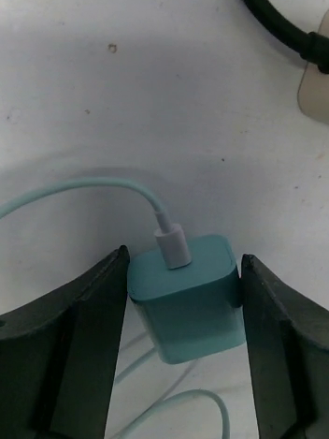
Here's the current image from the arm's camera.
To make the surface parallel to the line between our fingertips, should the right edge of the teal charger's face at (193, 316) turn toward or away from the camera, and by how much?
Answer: Turn it toward the camera by 10 degrees.
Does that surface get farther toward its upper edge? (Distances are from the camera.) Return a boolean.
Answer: False
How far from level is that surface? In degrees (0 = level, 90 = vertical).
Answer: 12 degrees.
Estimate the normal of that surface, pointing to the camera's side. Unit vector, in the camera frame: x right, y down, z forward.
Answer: x=0.08, y=0.48, z=-0.88
